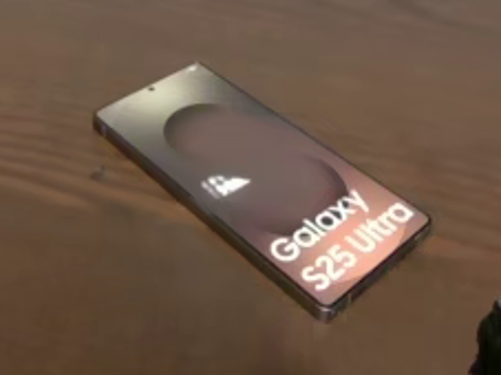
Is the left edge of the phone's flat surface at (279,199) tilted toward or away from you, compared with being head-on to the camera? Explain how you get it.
Normal (right, down, forward): (0.07, -0.72, -0.69)
Result: toward
